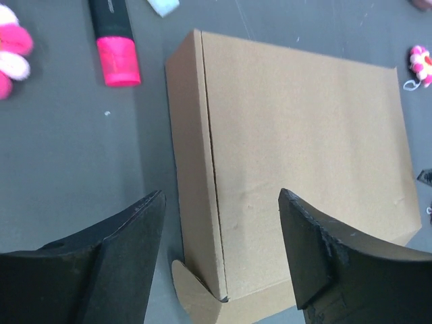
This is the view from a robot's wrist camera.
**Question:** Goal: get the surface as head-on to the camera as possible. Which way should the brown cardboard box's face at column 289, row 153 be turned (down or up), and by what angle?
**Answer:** turn it down by 8°

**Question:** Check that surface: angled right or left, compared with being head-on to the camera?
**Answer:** right

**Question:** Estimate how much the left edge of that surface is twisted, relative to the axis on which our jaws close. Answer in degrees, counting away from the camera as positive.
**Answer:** -30

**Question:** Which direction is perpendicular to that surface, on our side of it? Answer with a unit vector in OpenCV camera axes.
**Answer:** x=0.47, y=-0.07, z=-0.88

